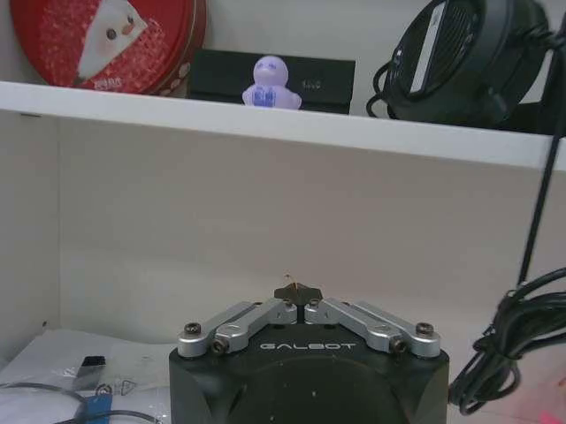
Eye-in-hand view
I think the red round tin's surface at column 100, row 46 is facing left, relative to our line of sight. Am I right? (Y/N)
Y
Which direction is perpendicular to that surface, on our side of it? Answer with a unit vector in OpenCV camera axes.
[-0.14, 0.15, -0.98]
